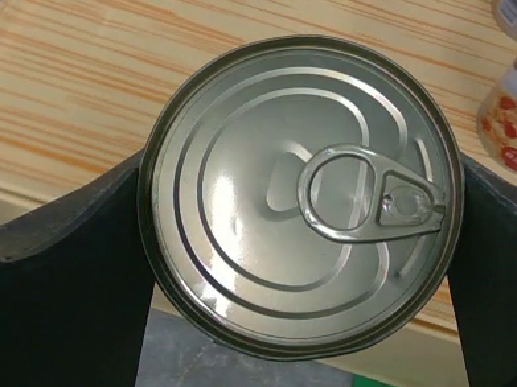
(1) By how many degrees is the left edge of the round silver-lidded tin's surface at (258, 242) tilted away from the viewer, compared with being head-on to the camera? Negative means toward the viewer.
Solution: 6
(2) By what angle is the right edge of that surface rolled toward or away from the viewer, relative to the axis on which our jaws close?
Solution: Toward the viewer by 1 degree
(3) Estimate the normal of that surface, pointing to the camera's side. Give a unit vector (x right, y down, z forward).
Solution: [-0.11, -0.11, -0.99]
